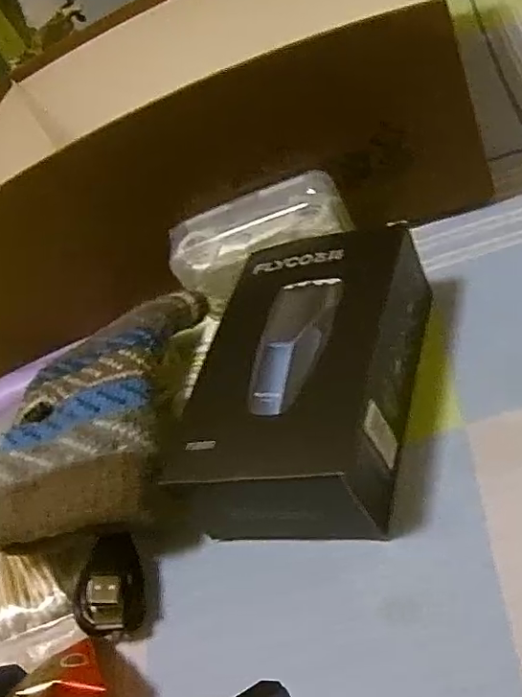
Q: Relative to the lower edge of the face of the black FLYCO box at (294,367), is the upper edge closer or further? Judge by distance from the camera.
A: further
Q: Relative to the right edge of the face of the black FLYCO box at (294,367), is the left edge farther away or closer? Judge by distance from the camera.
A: farther away
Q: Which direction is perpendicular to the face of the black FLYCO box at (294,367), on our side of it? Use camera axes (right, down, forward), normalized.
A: [-0.44, -0.64, -0.63]
